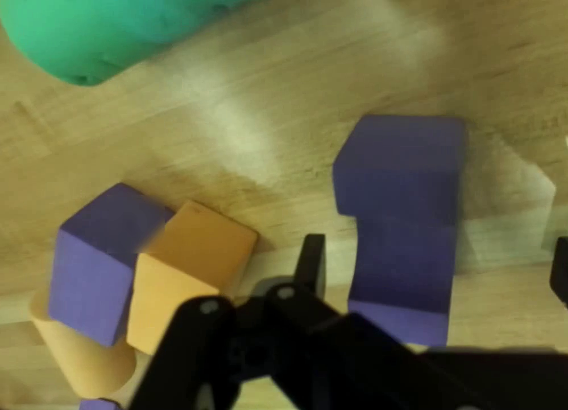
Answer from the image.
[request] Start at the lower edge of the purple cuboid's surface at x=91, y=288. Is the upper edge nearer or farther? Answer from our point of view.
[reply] nearer
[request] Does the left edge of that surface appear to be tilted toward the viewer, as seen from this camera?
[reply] no
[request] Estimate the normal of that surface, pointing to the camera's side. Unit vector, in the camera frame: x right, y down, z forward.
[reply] (-0.38, 0.52, -0.76)
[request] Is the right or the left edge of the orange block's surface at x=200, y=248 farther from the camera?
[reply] right
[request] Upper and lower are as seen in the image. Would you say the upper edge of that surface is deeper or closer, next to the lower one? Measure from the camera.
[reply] deeper
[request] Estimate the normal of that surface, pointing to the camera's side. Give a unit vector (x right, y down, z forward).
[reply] (0.28, -0.65, -0.71)
